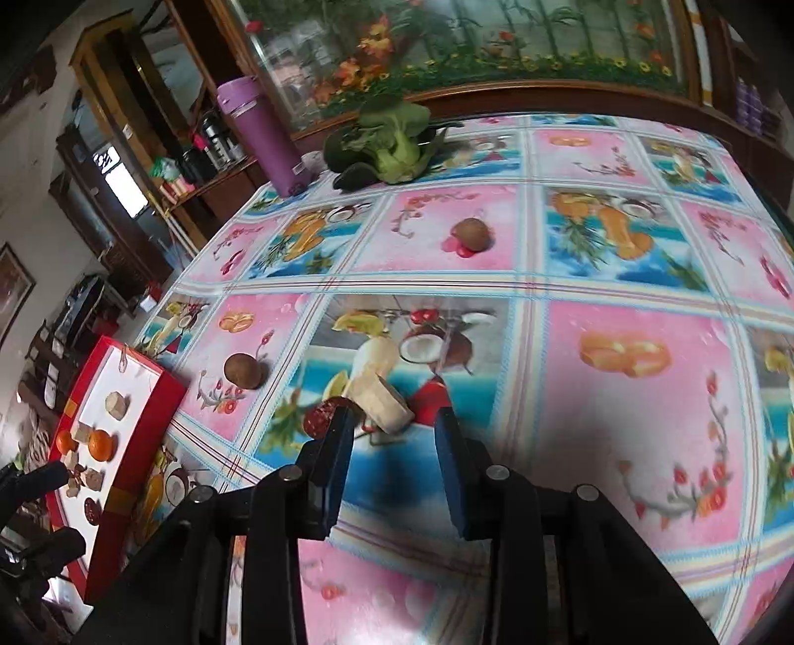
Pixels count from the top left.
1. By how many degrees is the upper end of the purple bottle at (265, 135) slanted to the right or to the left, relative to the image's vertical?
left by 32 degrees
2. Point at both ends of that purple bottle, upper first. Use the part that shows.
(230, 79) and (301, 192)
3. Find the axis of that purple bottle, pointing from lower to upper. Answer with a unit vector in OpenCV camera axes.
x=-0.35, y=-0.61, z=-0.71
